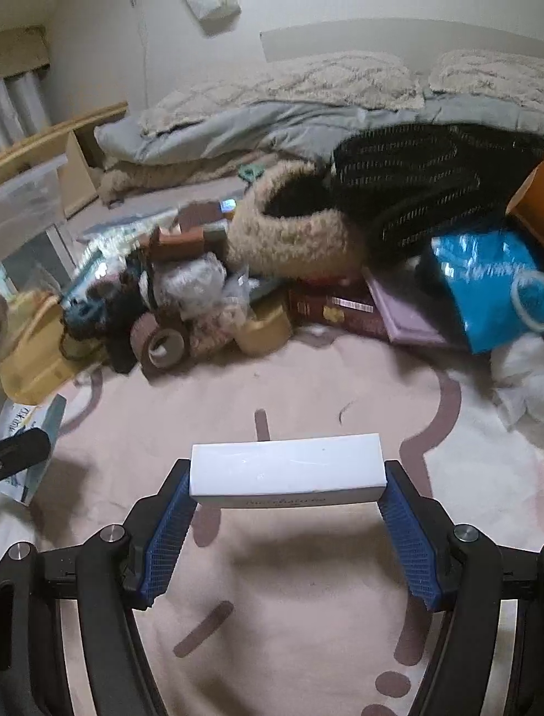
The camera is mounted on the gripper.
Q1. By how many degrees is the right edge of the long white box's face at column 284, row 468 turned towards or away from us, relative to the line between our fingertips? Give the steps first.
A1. Normal (right, down, forward): x=-0.11, y=-0.60, z=-0.79
Line between the fingertips: x=1.00, y=0.00, z=-0.05
Result: towards us by 4°

